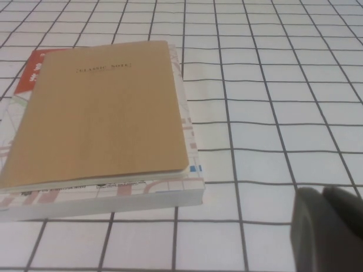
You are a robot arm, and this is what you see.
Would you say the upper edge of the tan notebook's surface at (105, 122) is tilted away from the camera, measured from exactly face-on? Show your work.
Normal (right, down, forward): x=-0.05, y=-0.74, z=-0.67
Result: yes
